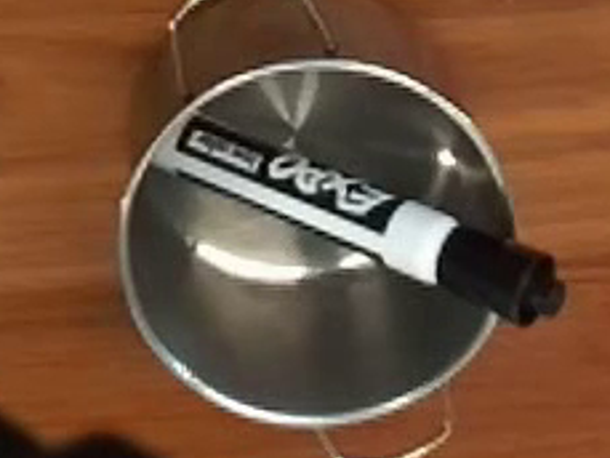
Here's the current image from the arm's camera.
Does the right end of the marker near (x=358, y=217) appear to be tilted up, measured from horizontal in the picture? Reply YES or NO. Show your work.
Ends: right (x=564, y=304); left (x=158, y=133)
Result: NO
